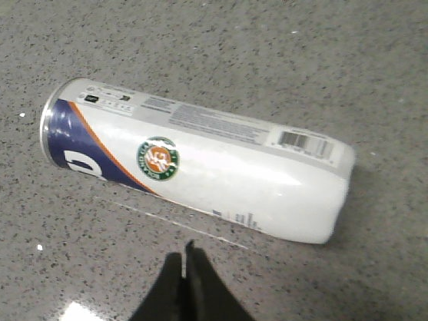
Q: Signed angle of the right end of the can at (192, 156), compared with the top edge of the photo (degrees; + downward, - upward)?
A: 19
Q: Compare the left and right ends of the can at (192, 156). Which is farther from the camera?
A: left
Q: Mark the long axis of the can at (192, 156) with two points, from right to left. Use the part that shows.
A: (342, 206) and (44, 105)
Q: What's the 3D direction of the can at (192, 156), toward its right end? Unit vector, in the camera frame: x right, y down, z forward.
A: (0.93, 0.31, -0.21)
